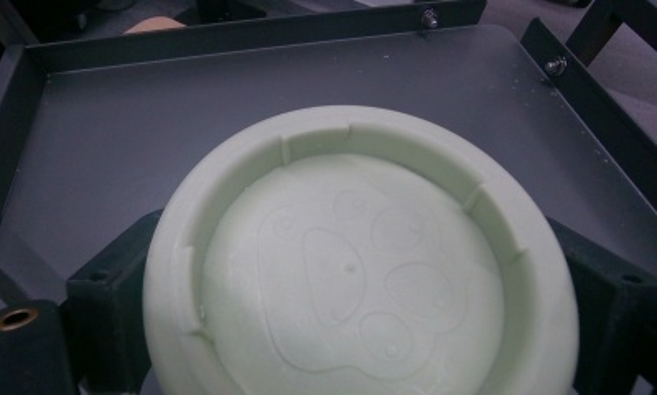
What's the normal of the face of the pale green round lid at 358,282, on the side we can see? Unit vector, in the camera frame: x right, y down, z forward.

[0.08, -0.52, -0.85]

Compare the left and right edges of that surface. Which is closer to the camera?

the left edge

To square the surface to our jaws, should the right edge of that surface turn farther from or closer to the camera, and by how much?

turn it 1 degree closer to the camera

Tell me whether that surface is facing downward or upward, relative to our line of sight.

upward

